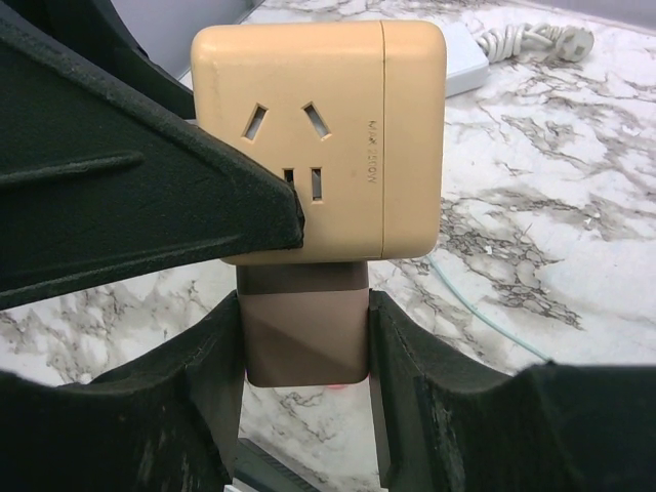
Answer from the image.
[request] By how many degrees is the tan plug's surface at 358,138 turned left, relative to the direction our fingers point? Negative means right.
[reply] 0
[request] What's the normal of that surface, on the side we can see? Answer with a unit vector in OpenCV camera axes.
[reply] [-0.01, 0.27, -0.96]
